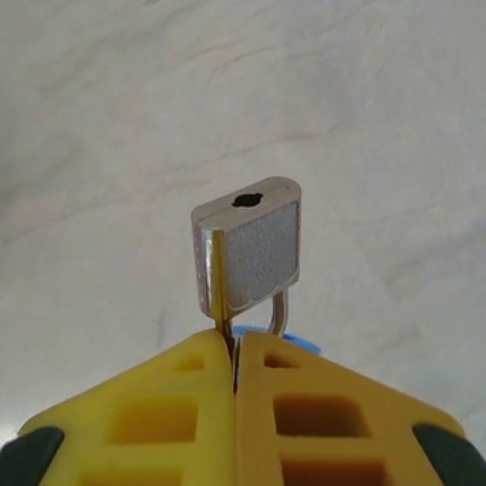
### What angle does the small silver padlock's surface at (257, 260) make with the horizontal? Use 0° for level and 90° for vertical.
39 deg

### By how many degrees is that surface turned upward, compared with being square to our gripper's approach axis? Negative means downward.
7

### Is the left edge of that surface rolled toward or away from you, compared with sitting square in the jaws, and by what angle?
toward by 37 deg

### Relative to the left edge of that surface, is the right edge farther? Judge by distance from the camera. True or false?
true

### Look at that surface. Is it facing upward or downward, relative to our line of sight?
down

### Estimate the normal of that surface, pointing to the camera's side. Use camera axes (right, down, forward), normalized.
(0.62, 0.37, -0.69)

